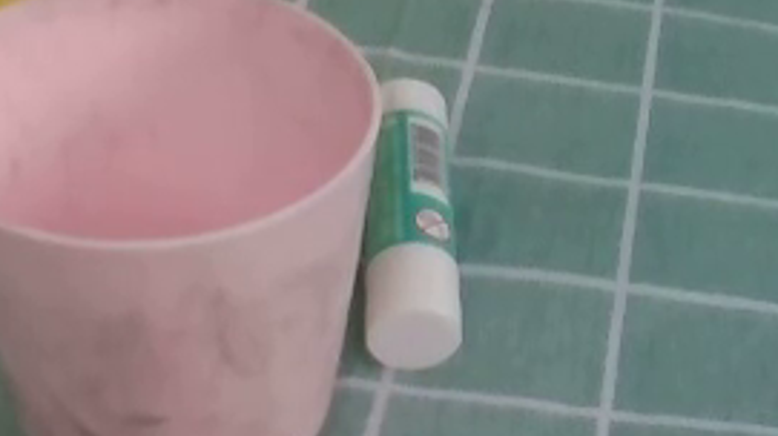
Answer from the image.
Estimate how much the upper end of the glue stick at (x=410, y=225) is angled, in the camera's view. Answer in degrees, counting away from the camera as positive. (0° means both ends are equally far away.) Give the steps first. Ends: upper (x=409, y=82); lower (x=410, y=368)
Axis, lower to upper (right, down, forward): (0.00, -0.69, 0.72)
Result: 46
